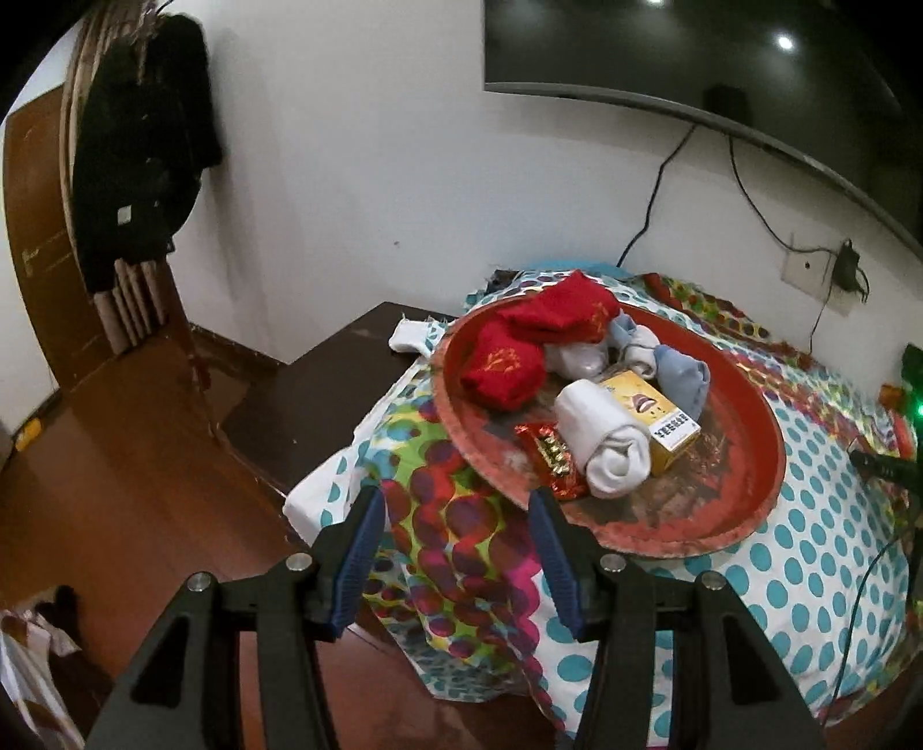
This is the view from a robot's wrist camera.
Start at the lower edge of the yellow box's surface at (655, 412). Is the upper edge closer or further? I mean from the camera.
Further.
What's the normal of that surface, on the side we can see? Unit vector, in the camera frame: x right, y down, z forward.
x=0.01, y=-0.80, z=-0.60
